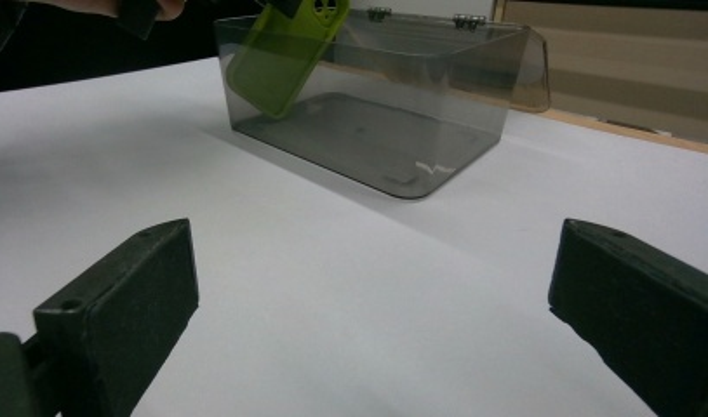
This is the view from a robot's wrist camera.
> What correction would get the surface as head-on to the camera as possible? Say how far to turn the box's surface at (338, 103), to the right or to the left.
turn it 42° right
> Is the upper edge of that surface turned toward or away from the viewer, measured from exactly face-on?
toward
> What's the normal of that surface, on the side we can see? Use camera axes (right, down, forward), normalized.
x=-0.62, y=0.42, z=-0.66
